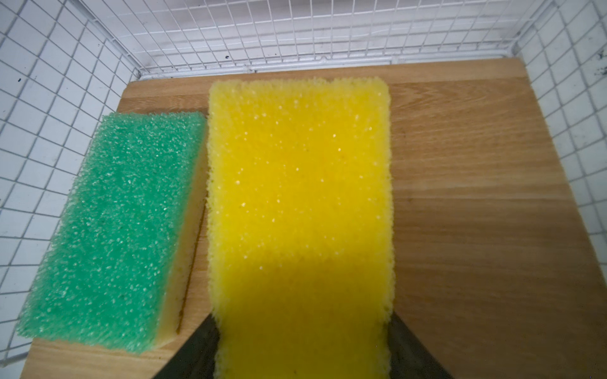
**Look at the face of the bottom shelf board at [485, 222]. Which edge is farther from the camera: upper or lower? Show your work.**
Normal (right, down, forward): x=-0.11, y=-0.32, z=-0.94
Result: Upper

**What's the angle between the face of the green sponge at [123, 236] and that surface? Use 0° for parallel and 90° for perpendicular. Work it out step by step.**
Normal (right, down, forward): x=-0.10, y=-0.31, z=-0.95
Other normal: x=-0.11, y=-0.32, z=-0.94
Result: 1 degree

